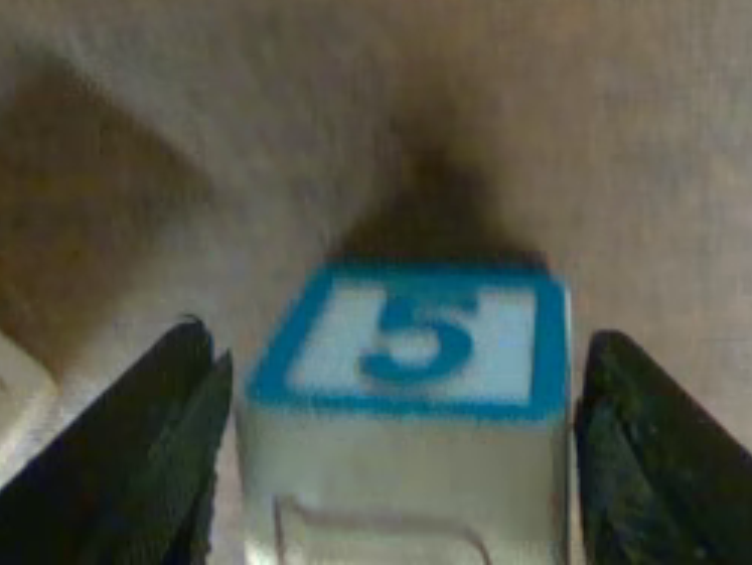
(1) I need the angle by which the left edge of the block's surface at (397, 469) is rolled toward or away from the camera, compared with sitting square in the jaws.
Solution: away from the camera by 5°
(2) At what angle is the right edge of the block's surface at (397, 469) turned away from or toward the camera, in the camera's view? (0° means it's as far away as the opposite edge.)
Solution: toward the camera by 5°
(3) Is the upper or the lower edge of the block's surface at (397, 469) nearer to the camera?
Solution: the upper edge
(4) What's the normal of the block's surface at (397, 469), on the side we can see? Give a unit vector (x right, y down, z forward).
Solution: x=-0.10, y=0.27, z=-0.96
